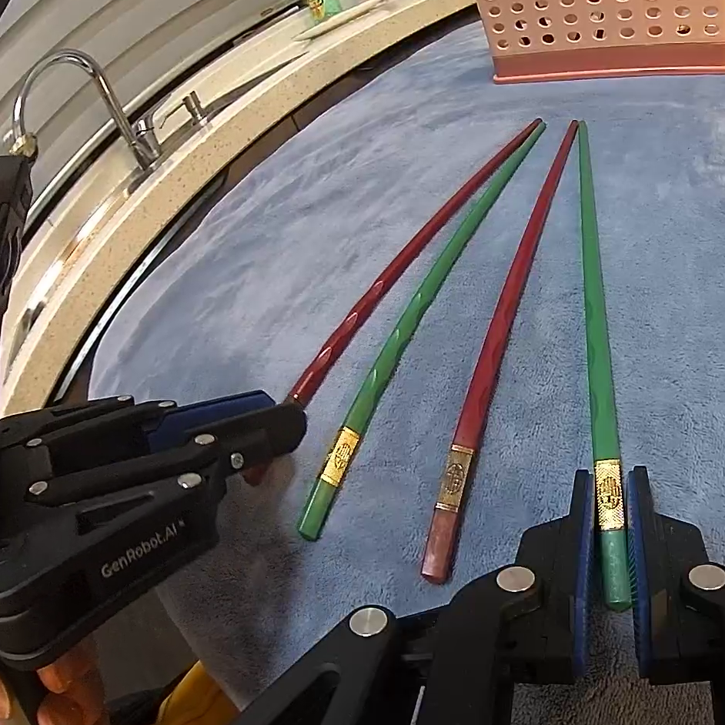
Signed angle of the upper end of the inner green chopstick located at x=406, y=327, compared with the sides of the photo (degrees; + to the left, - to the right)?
-30
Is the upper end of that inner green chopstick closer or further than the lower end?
further
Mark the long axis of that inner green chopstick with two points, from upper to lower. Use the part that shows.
x=537, y=129 and x=305, y=540
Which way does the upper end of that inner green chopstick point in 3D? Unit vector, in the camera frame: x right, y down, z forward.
(0.47, -0.81, 0.36)
